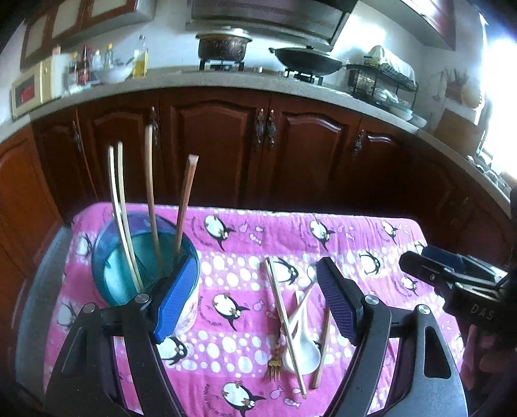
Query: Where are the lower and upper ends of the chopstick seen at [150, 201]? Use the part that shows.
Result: [162, 276] and [149, 124]
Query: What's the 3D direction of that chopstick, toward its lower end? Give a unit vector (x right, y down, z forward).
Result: x=-0.05, y=0.96, z=0.29
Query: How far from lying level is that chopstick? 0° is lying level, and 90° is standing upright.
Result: 65°.
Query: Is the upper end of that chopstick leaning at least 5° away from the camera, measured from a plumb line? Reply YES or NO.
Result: YES
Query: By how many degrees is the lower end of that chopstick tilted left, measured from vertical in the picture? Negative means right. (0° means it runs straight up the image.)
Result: -5
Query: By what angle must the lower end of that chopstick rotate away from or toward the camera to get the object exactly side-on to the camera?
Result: Turn it toward the camera by 16°.
